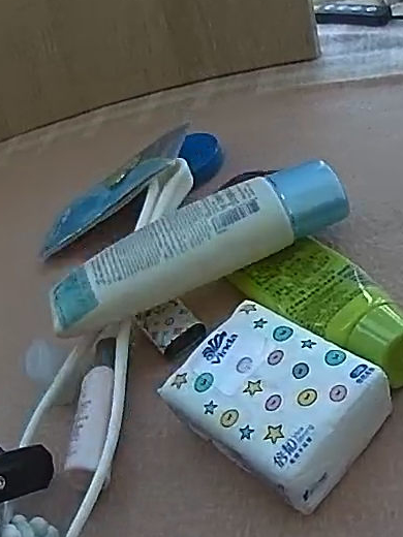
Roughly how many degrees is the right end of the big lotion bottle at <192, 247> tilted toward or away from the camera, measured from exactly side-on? Away by 1 deg
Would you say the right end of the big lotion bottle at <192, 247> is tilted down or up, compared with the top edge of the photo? Up
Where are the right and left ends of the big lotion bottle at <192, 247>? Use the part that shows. <341, 183> and <50, 322>
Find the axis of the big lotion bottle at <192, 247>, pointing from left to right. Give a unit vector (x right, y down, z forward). [0.91, -0.42, 0.02]
